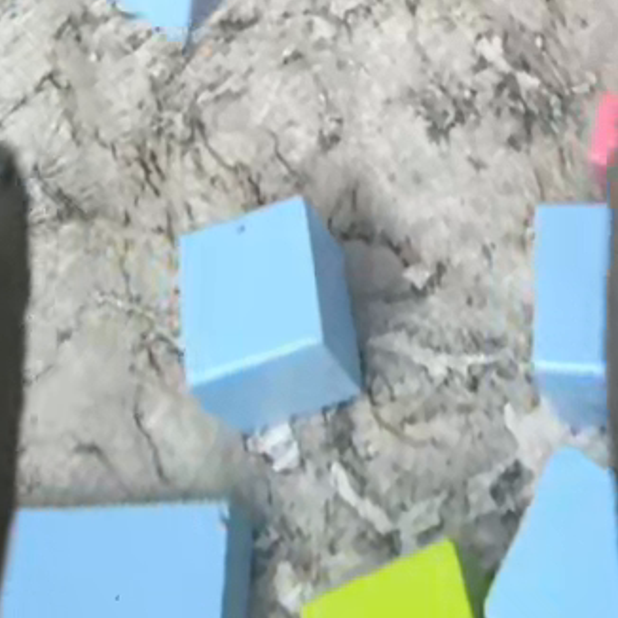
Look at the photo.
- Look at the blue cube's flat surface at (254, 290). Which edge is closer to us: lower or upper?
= lower
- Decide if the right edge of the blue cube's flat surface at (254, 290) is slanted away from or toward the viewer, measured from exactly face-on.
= toward
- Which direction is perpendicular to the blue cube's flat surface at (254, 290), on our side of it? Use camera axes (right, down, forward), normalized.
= (-0.35, -0.32, -0.88)
